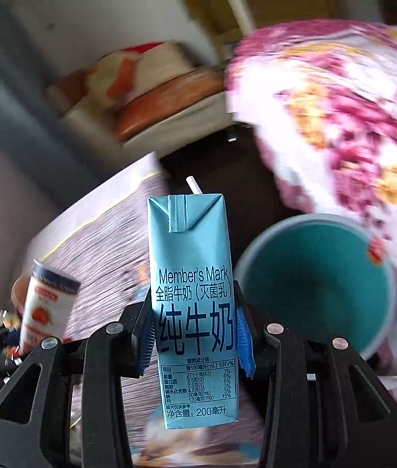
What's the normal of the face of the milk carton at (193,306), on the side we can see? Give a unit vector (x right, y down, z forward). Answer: x=0.05, y=-0.22, z=-0.97
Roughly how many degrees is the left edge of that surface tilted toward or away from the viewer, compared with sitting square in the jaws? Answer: Toward by 2 degrees.
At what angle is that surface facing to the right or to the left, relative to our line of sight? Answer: Right by 1 degree.
